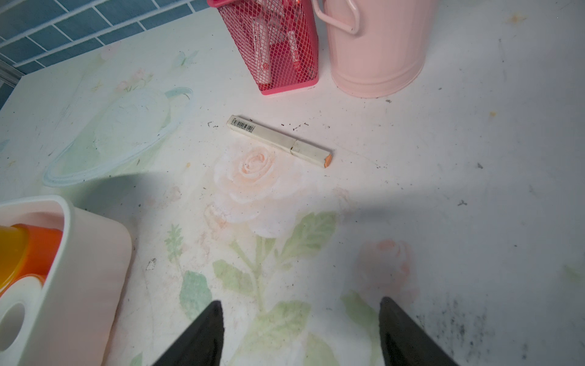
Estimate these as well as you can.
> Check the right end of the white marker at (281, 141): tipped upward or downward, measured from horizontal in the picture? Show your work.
Ends: right (330, 161); left (228, 119)
Result: down
